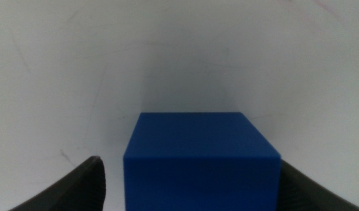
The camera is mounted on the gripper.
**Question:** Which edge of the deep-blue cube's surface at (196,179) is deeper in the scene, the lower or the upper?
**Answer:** The lower edge

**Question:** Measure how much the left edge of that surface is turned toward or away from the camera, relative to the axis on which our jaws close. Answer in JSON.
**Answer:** {"direction": "none", "degrees": 0}

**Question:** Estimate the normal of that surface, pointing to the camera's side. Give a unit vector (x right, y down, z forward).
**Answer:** (0.03, 0.21, -0.98)

